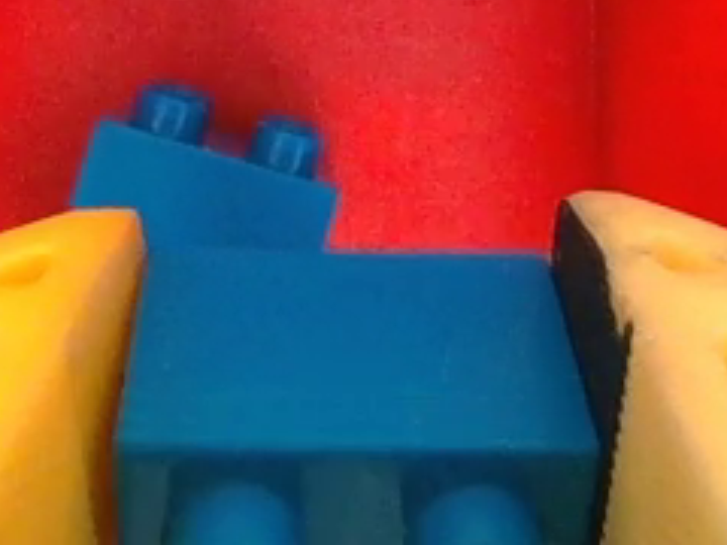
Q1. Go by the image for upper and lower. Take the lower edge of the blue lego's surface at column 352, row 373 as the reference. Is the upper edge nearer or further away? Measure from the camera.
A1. further away

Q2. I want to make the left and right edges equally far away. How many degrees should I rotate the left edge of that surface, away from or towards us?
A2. turn it away from us by 6°

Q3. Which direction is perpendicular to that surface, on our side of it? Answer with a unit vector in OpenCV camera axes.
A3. [0.07, -0.79, -0.61]

